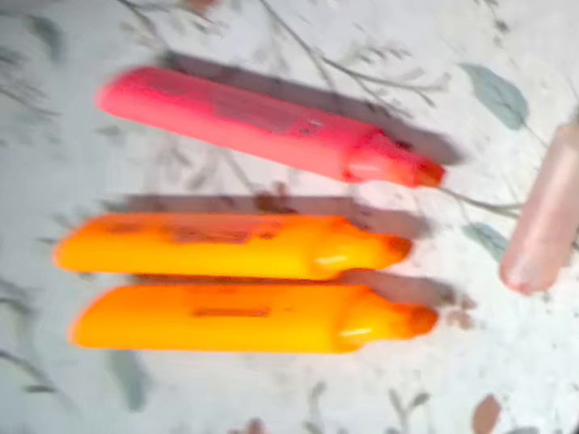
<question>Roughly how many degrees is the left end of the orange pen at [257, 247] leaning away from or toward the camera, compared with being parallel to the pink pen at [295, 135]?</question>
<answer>Away by 6°.</answer>
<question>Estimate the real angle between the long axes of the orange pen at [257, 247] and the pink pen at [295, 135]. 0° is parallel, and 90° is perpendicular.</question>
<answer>13°.</answer>
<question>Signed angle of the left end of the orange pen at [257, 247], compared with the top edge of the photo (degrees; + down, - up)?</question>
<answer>-1</answer>
